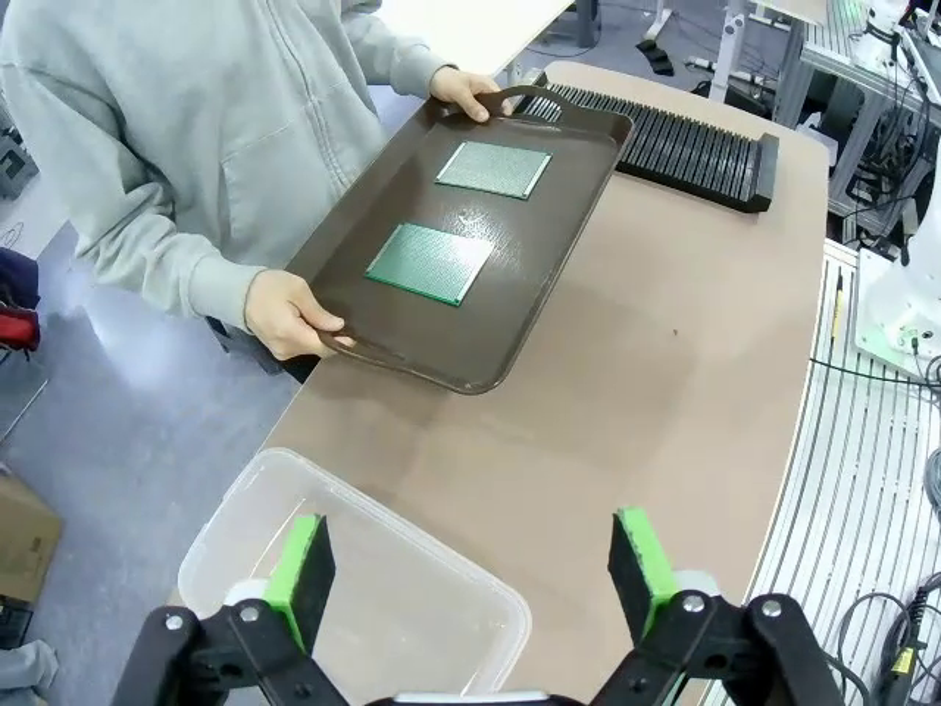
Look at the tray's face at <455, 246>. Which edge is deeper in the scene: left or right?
the left edge
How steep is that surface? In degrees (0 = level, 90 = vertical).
9 degrees
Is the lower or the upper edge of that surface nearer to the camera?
the lower edge
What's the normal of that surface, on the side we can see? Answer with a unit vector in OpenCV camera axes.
x=-0.24, y=-0.49, z=-0.84
